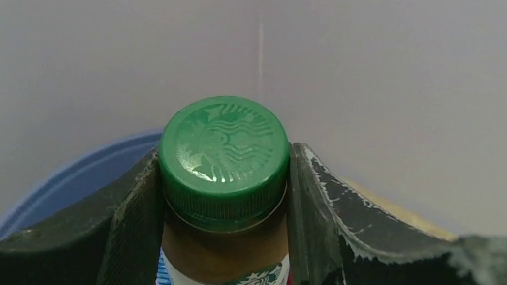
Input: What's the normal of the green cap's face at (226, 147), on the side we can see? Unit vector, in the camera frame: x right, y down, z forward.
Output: [0.00, -0.65, -0.76]
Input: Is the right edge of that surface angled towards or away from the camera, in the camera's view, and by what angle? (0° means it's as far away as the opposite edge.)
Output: 3 deg towards
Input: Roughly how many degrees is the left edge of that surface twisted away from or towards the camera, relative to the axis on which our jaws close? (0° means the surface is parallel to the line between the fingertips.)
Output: 0 deg
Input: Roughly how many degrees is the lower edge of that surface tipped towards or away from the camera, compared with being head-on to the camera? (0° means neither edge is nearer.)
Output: 40 deg towards
